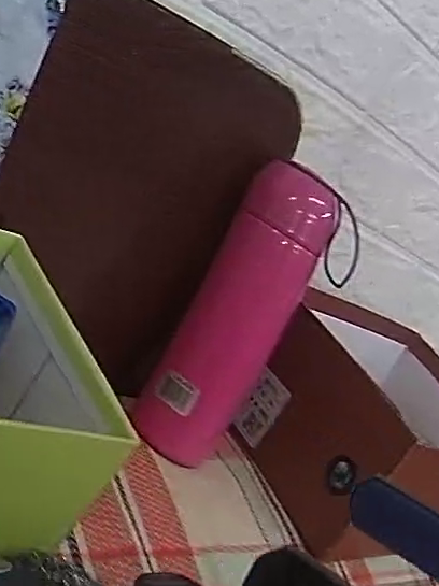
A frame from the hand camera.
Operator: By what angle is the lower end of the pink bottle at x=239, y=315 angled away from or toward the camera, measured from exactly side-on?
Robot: 5° away from the camera
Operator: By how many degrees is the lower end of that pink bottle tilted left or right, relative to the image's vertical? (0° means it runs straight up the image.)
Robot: 27° left
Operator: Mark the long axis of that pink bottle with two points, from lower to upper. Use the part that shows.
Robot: x=161, y=454 and x=306, y=170
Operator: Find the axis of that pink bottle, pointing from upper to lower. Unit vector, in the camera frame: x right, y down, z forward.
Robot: x=-0.48, y=0.87, z=0.08
